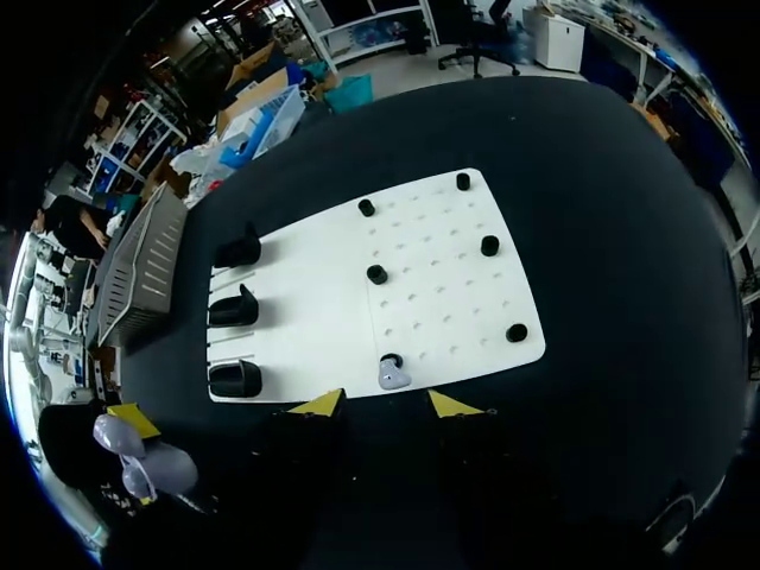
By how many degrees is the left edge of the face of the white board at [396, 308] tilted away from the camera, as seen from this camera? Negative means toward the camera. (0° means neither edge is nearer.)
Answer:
14
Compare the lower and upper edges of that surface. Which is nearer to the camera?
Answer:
Lower
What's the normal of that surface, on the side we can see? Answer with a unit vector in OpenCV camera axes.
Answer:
x=-0.29, y=-0.30, z=-0.91
